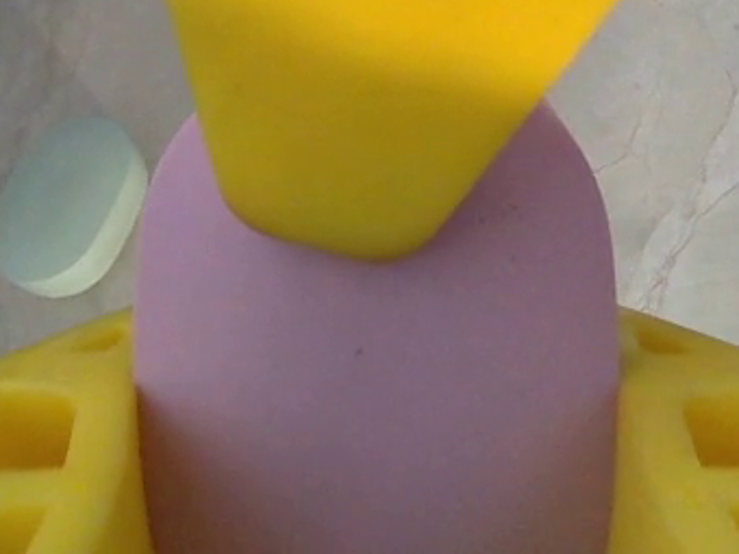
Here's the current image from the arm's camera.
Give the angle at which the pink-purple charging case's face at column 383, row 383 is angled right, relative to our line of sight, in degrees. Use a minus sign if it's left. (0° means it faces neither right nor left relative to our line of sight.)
0
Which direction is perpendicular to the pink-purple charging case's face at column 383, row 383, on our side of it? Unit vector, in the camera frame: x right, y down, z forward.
x=-0.02, y=-0.04, z=-1.00
